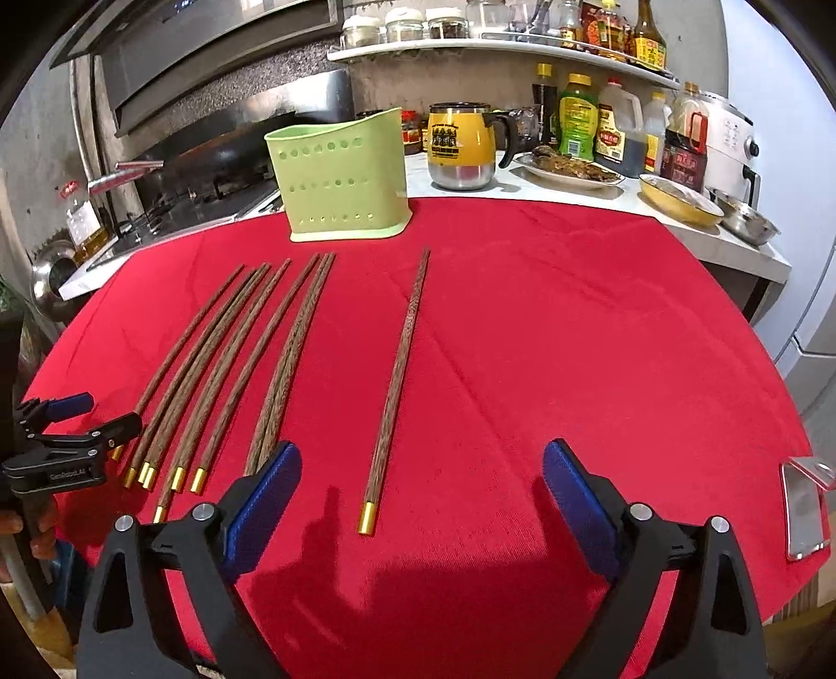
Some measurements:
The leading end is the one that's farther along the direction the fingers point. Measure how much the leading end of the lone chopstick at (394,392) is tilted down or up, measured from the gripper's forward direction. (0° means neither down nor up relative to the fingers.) up by 32°
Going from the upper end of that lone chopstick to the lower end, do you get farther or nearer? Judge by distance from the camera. nearer
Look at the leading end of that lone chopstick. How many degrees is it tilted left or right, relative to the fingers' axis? right by 8°
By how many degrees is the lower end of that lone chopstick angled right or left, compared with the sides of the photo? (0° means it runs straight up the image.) left by 12°
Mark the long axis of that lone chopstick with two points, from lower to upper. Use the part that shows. (365,535) and (427,248)
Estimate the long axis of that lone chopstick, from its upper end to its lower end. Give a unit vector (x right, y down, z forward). (-0.13, 0.69, -0.71)
